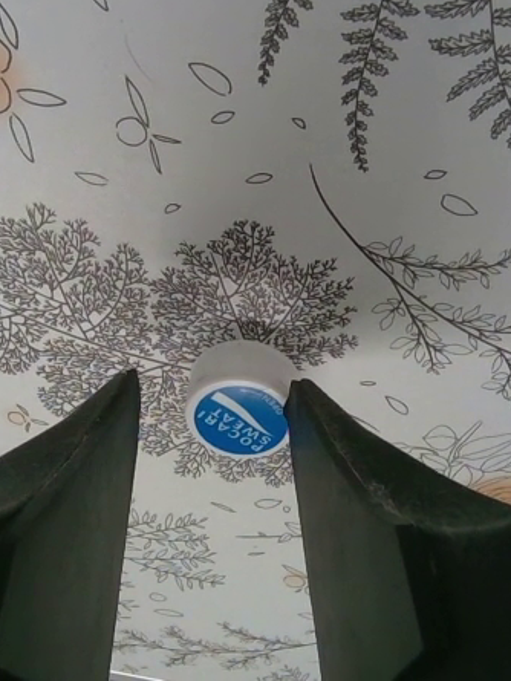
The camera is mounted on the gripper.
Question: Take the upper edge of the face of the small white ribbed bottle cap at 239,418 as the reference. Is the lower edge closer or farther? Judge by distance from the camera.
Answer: Farther

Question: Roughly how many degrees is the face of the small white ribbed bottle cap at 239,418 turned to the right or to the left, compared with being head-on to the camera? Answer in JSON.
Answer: {"direction": "left", "degrees": 3}

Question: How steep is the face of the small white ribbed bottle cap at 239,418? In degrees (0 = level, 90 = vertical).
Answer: 6 degrees

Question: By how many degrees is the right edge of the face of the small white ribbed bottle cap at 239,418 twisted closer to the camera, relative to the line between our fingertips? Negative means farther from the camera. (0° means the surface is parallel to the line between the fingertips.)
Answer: 3

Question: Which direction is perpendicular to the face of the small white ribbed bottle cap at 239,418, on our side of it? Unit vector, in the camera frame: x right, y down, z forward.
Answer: x=-0.01, y=0.53, z=-0.85

